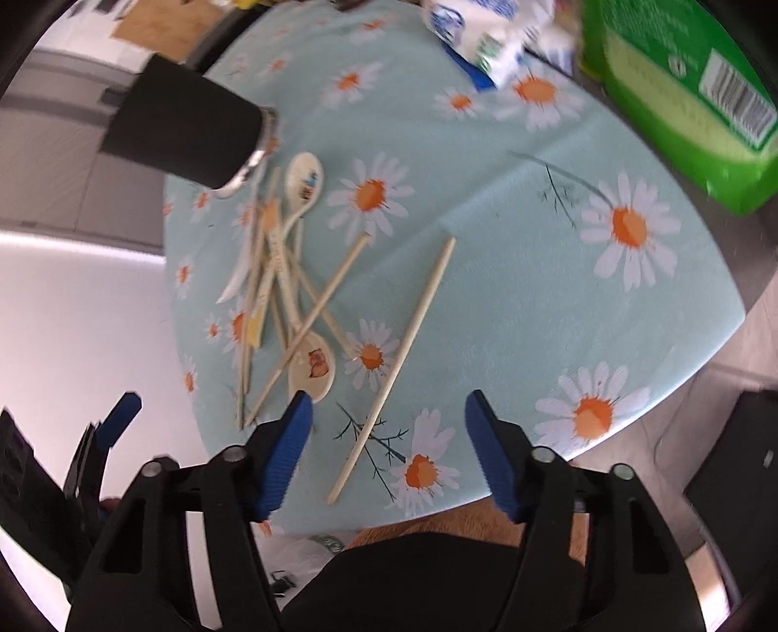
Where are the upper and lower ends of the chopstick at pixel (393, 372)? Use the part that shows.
(453, 237) and (329, 505)
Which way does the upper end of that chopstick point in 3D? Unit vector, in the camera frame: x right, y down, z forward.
[0.39, -0.91, -0.13]
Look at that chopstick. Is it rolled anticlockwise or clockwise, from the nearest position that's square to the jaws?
Clockwise.
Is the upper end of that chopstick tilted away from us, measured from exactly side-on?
No.
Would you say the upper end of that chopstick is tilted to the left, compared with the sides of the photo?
No.
